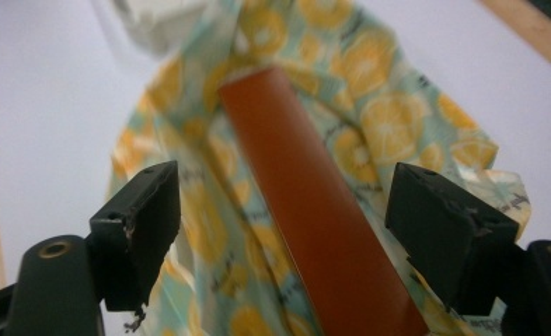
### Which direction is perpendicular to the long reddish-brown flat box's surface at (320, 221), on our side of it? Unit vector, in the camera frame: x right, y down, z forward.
(-0.02, -0.38, -0.93)

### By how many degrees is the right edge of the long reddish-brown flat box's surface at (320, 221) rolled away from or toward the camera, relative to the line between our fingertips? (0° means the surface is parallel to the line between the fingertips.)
toward by 6°

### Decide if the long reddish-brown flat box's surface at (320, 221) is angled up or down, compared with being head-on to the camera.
up

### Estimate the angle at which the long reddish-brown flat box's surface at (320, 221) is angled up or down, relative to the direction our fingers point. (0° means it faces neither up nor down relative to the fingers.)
up by 40°

